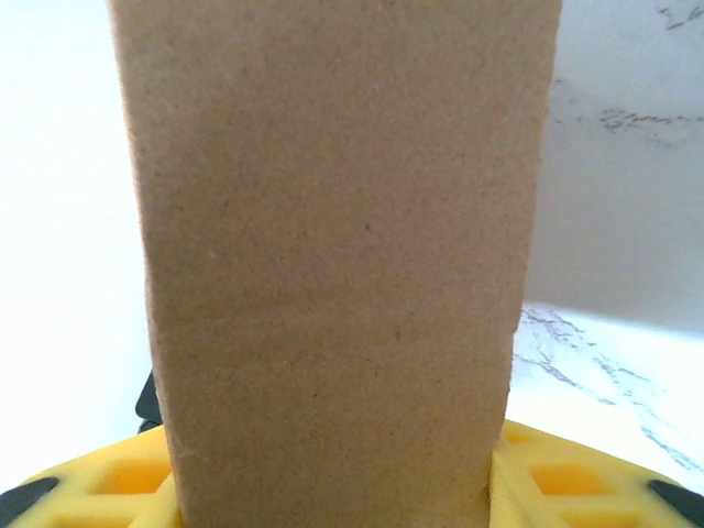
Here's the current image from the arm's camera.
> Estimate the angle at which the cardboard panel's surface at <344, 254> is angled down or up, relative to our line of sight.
13 deg down
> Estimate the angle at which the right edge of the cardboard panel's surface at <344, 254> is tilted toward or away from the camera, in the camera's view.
9 deg away from the camera
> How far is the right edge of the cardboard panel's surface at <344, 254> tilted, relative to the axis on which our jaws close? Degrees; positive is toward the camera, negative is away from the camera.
-10
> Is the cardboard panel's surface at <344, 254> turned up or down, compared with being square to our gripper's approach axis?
up
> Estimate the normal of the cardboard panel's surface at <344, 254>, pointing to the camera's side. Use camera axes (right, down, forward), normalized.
(0.16, 0.25, -0.95)
